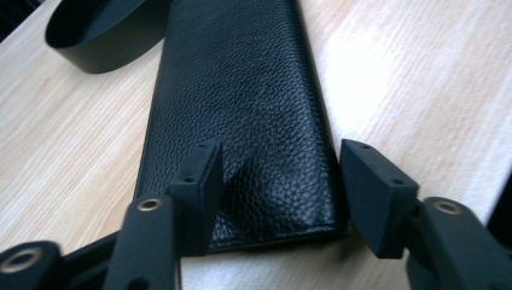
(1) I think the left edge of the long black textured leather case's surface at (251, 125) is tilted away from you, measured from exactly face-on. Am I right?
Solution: yes
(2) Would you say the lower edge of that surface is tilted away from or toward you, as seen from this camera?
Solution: toward
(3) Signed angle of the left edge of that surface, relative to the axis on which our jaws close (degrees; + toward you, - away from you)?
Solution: -20
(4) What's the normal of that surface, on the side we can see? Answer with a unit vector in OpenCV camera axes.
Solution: x=-0.35, y=-0.42, z=-0.84
